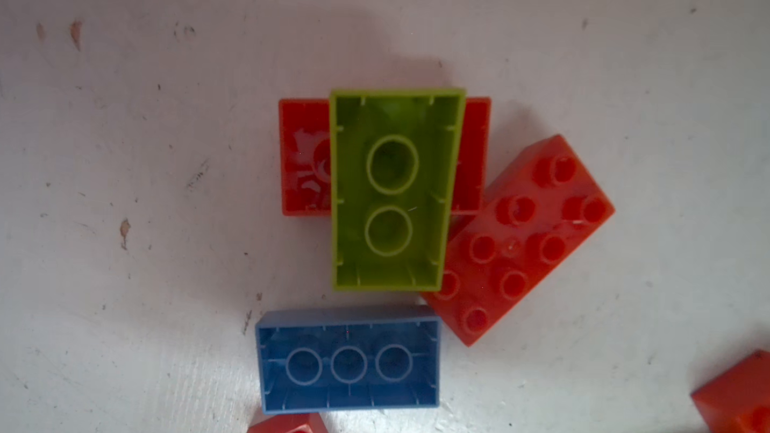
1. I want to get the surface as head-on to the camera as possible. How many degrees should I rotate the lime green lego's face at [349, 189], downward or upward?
Turn it up by 9°.
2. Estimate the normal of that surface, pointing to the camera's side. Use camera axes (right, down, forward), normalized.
x=0.18, y=0.22, z=-0.96
